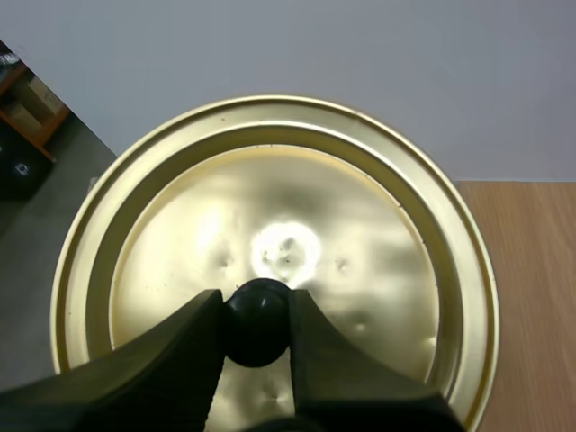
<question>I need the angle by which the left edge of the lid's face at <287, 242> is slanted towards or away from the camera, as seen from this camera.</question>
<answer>4° away</answer>
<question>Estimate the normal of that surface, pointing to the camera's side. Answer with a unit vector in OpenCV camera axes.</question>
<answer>x=-0.07, y=-0.19, z=-0.98</answer>
